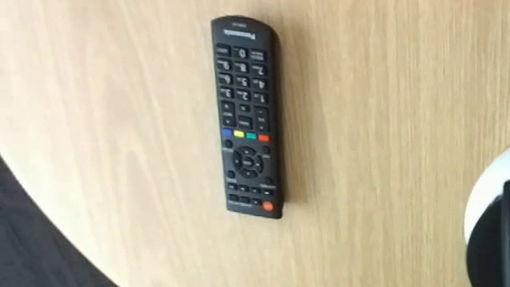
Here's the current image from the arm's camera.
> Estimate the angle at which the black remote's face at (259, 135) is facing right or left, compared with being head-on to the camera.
left by 30 degrees
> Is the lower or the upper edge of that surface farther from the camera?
the lower edge
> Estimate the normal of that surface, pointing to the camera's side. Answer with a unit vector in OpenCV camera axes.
(-0.50, 0.19, -0.84)
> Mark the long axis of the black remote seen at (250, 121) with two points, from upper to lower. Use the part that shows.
(247, 17) and (252, 218)
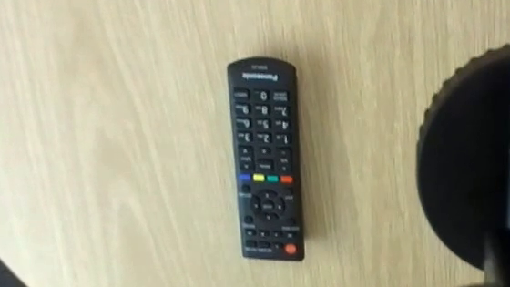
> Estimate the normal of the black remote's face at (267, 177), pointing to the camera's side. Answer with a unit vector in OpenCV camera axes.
(-0.30, 0.27, -0.92)
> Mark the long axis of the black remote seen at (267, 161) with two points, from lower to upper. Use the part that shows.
(273, 262) and (262, 57)
